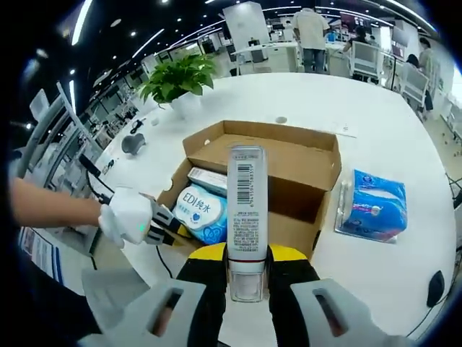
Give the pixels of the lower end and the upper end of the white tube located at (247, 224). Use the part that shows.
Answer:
(247, 301) and (247, 146)
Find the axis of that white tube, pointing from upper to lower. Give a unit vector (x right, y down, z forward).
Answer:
[0.00, 0.99, -0.13]
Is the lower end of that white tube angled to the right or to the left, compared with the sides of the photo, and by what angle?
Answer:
0 degrees
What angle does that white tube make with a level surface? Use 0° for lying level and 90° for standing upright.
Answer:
30 degrees
